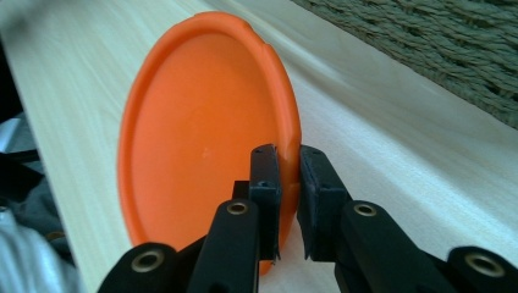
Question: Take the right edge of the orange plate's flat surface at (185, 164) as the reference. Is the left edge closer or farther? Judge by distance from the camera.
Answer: Farther

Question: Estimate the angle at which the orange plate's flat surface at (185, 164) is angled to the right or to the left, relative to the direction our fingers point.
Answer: 27° left

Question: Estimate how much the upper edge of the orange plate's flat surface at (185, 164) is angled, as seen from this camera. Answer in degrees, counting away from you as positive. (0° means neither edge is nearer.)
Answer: 12

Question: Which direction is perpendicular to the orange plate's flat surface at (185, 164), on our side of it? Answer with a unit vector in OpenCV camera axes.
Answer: x=-0.39, y=-0.22, z=-0.89

